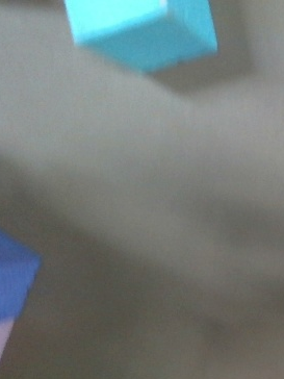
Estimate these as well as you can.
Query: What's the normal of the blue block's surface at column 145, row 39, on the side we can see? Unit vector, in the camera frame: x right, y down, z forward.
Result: x=0.17, y=0.97, z=-0.16
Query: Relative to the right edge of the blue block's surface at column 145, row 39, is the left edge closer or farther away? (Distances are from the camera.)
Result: closer
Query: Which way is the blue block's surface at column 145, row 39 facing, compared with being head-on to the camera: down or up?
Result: down
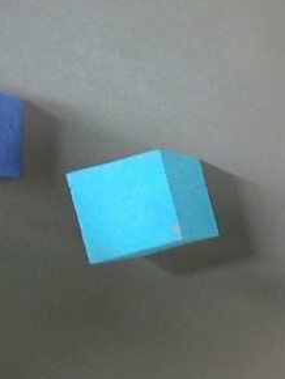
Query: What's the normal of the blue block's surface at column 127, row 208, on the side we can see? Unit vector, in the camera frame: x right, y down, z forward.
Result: x=-0.47, y=-0.02, z=-0.88
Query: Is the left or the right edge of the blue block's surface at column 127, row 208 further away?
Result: the left edge
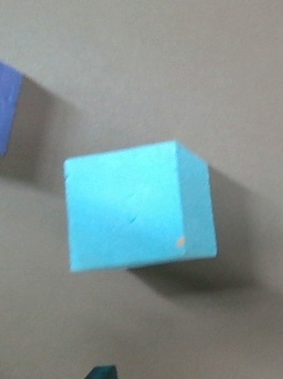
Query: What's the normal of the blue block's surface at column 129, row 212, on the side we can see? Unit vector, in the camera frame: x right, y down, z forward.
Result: x=-0.40, y=-0.13, z=-0.91
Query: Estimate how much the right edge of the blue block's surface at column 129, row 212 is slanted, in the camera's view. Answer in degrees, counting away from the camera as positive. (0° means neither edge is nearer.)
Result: -25
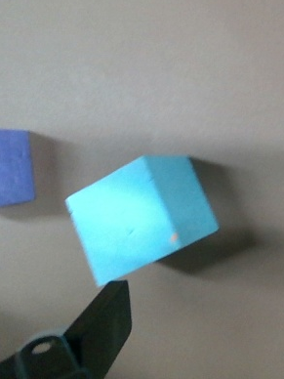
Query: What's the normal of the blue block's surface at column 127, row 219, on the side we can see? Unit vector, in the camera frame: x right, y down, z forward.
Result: x=-0.53, y=0.09, z=-0.85
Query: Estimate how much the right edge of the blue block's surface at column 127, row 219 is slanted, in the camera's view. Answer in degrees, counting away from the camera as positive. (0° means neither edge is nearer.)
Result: -34
